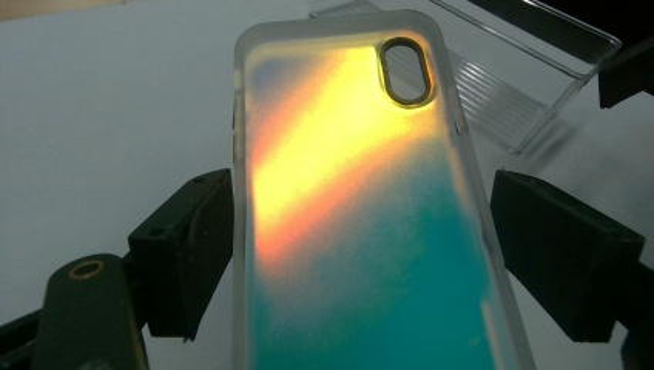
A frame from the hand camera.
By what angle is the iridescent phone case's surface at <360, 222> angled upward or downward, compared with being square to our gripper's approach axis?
Up by 37°
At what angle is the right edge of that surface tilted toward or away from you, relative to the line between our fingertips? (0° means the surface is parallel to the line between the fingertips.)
Toward by 2°
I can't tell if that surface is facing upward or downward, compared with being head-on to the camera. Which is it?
Up
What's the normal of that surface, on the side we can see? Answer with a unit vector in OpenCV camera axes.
x=-0.03, y=-0.34, z=-0.94
